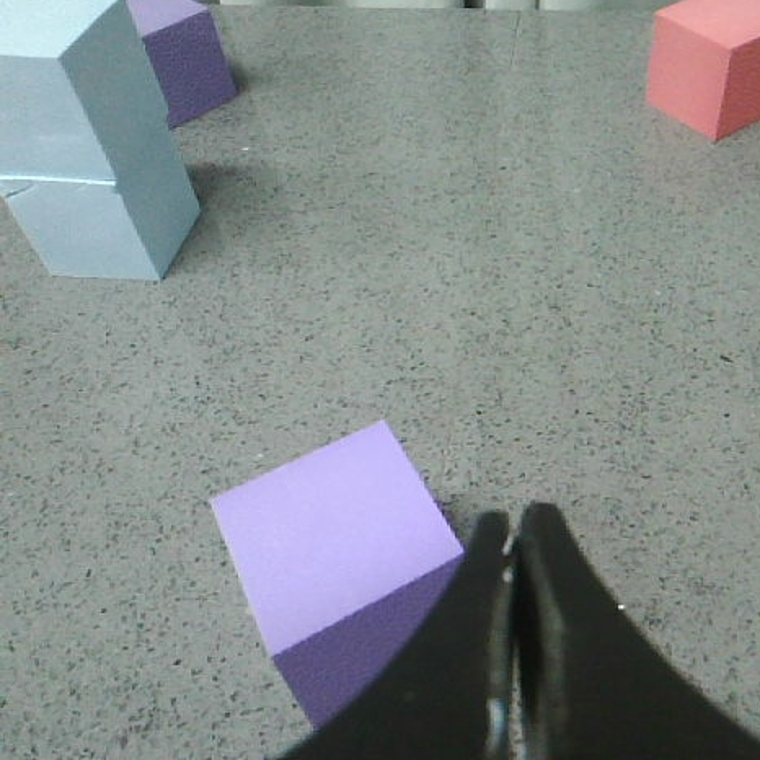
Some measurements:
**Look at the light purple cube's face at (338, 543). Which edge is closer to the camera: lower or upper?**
lower

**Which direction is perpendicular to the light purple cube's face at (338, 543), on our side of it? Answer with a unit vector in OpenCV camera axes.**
[-0.14, -0.64, -0.75]

